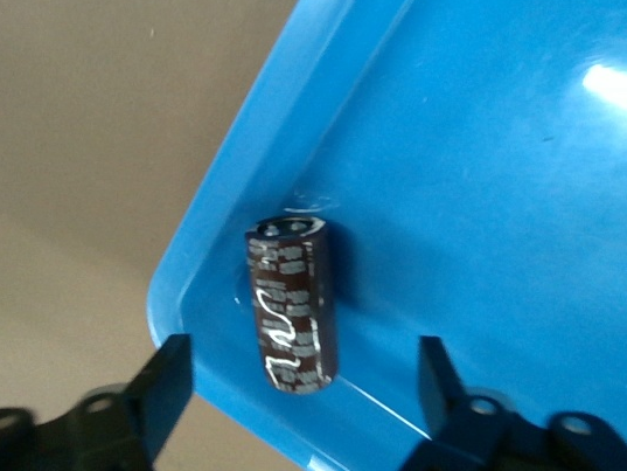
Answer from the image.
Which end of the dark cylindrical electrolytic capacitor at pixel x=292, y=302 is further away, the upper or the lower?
Lower.
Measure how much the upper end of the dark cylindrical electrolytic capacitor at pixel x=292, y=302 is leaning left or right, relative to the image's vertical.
6° left.
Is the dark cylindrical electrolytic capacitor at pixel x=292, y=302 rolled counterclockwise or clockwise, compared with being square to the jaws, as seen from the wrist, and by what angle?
3° counterclockwise.
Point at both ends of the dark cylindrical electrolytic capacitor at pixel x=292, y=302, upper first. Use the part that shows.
x=283, y=216 and x=302, y=393
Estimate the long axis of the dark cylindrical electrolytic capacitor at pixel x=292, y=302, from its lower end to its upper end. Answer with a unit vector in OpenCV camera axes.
x=-0.08, y=-0.94, z=-0.34
